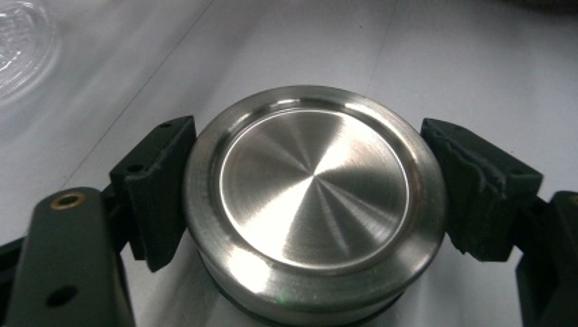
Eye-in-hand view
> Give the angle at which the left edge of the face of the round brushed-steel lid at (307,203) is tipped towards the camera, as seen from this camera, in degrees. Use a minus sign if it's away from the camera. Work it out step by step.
Normal (right, down, forward): x=0.01, y=-0.54, z=-0.84
Result: 4
